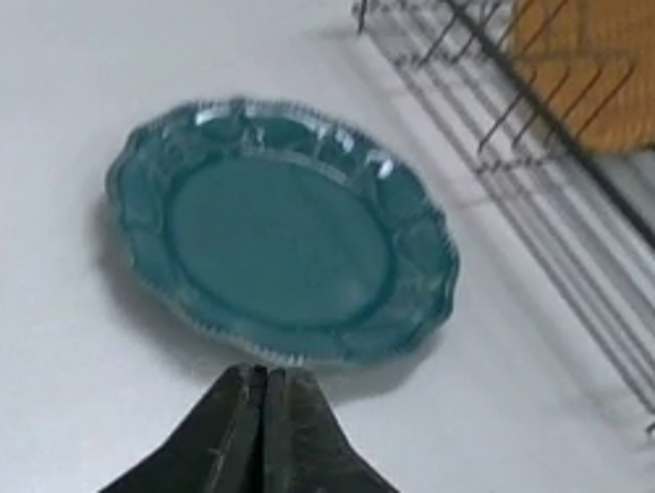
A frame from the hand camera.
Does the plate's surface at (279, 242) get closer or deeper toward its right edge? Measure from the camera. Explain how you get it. Normal (right, down, forward): x=0.29, y=-0.64, z=-0.71
Result: Deeper
